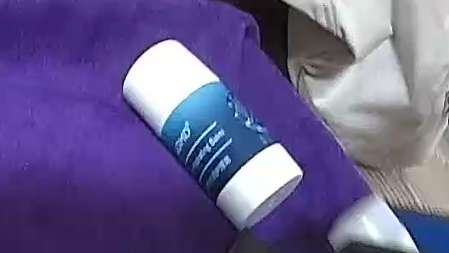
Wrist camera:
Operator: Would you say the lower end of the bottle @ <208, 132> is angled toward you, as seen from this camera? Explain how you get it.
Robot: Ends: lower <273, 210>; upper <137, 59>
Axis, upper to lower (right, down, forward): (0.65, 0.70, -0.28)
Result: yes
